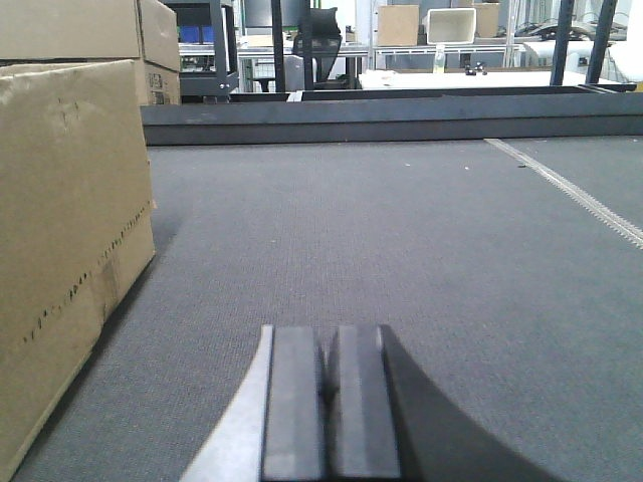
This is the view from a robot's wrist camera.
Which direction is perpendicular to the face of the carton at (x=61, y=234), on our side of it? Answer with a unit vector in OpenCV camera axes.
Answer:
[1.00, 0.00, 0.03]
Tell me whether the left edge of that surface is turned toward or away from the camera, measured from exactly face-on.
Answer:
Toward
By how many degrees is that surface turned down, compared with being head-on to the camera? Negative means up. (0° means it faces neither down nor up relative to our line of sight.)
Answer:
0
